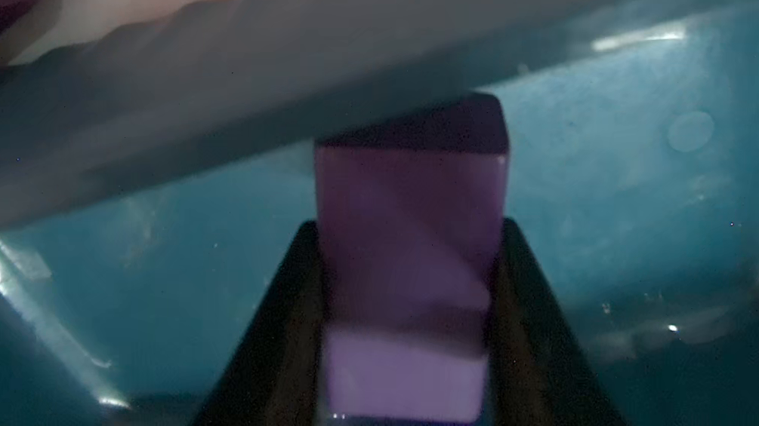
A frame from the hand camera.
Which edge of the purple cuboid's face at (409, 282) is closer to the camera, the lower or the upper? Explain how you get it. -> Normal (right, down, forward): (-0.11, 0.62, -0.78)
Result: the upper edge
